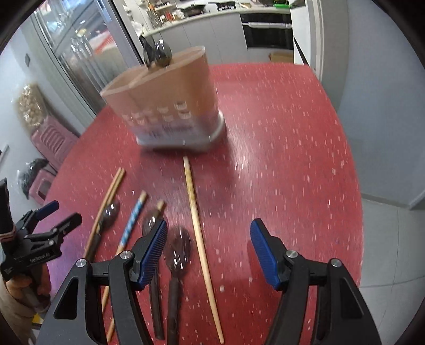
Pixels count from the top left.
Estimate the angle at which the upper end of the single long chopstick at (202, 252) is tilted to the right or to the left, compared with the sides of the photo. To the left by 11 degrees
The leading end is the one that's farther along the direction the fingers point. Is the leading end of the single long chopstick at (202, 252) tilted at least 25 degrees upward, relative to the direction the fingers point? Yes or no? Yes
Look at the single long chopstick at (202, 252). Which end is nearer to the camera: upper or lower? The lower end
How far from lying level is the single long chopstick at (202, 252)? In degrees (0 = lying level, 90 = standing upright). 2 degrees
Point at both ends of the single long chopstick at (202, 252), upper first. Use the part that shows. (185, 156) and (222, 344)
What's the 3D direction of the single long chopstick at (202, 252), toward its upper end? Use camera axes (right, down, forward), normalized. (-0.21, -0.79, 0.57)
